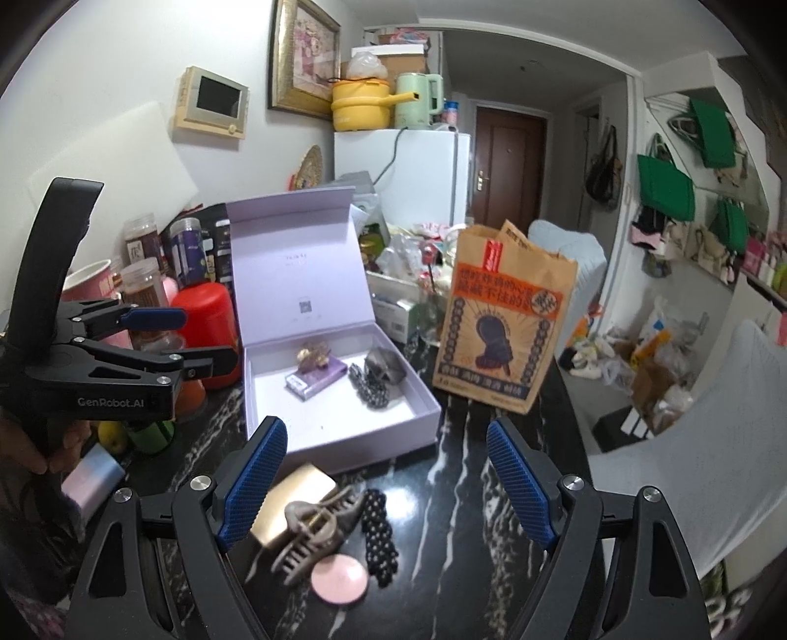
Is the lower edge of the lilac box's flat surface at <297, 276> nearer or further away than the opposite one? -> nearer
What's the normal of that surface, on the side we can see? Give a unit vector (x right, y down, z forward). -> (0.33, -0.19, -0.92)
